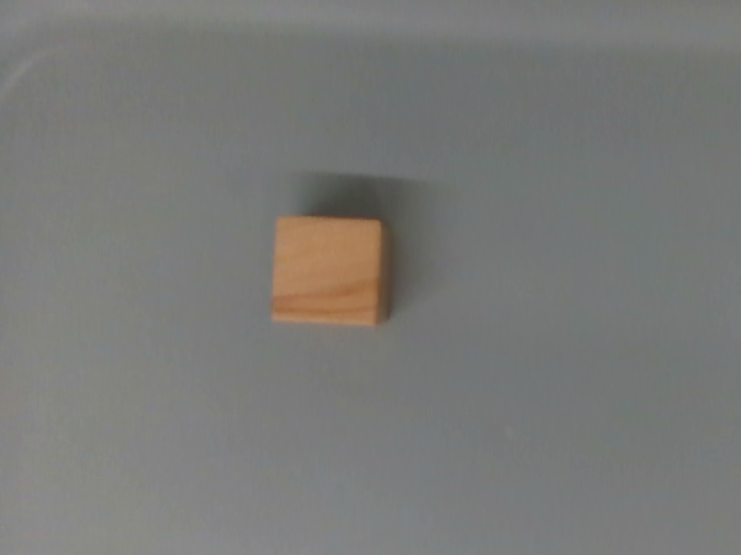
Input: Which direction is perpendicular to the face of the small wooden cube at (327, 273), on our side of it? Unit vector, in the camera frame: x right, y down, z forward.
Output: x=-0.12, y=-0.01, z=-0.99
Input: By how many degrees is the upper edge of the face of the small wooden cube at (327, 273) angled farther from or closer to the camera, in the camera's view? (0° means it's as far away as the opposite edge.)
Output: Farther by 1°.
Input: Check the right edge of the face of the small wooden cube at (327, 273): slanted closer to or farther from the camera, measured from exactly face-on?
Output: Closer.
